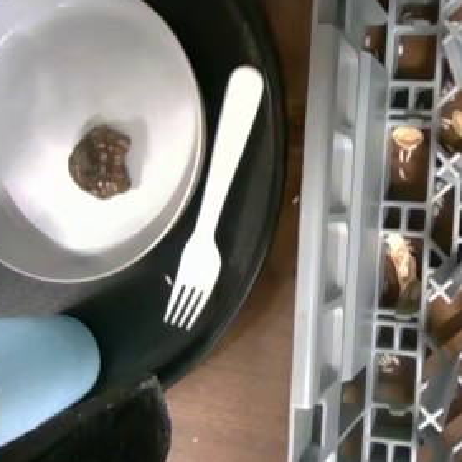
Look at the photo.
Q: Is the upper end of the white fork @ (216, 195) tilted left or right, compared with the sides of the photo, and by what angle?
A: right by 14°
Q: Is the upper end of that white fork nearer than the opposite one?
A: yes
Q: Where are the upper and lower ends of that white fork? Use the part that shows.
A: (248, 66) and (183, 328)
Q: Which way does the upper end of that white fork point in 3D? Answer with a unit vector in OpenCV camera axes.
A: x=0.22, y=-0.96, z=-0.19
